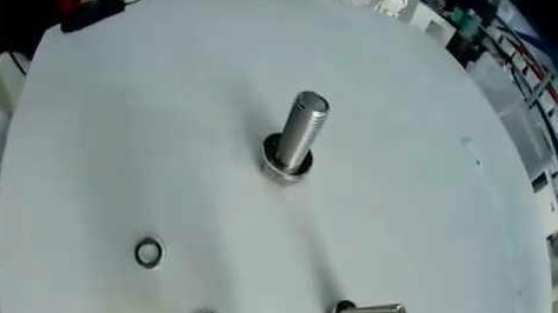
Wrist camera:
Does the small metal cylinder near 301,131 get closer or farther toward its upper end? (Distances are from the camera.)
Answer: closer
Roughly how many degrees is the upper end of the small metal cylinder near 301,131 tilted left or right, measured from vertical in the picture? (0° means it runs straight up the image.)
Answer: right by 24°
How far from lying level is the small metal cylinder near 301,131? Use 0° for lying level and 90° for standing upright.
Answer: 86°
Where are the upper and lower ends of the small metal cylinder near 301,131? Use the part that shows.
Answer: 317,94 and 283,169
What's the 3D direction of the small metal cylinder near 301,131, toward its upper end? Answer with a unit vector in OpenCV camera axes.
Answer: x=0.27, y=-0.62, z=-0.74
